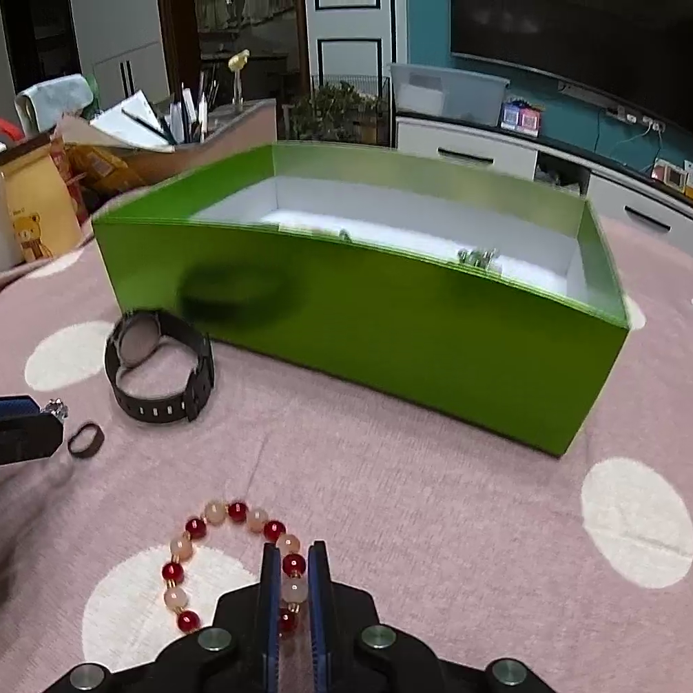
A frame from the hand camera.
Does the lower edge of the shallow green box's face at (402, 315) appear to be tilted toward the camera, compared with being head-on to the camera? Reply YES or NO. NO
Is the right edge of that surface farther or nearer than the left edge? nearer
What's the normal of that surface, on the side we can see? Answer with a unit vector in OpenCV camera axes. [-0.41, 0.55, -0.73]
